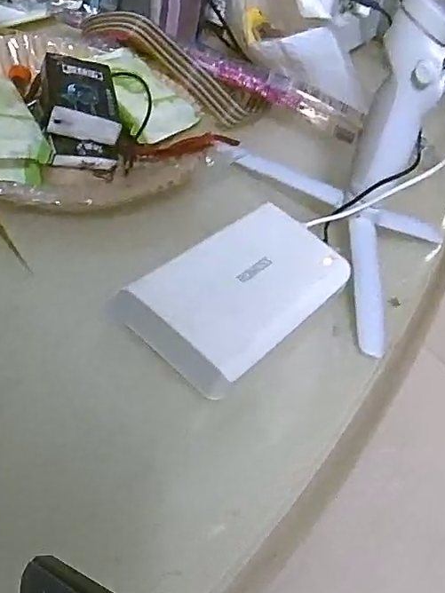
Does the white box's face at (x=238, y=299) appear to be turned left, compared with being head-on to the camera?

no

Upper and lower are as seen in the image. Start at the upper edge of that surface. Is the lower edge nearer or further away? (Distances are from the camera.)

nearer

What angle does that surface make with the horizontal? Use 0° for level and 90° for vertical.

1°

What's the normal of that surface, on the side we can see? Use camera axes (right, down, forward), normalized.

x=0.34, y=-0.70, z=-0.63

